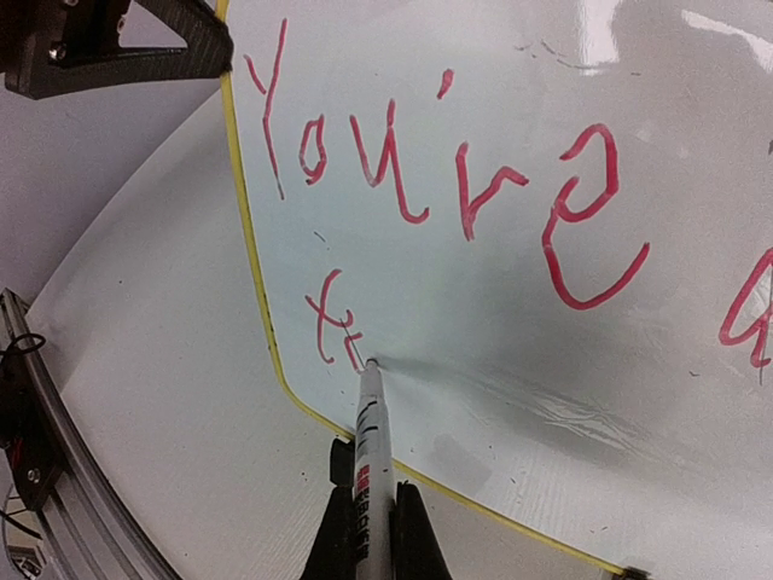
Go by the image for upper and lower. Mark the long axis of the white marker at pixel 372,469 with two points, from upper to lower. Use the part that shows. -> 370,359 and 375,579
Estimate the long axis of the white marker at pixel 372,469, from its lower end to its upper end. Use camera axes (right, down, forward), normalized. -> x=-0.04, y=-0.27, z=0.96
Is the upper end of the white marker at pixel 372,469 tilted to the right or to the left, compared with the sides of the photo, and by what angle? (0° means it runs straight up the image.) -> 1 deg left
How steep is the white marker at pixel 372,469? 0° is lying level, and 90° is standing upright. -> 42 deg
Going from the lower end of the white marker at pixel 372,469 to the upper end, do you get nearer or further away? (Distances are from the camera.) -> Further away
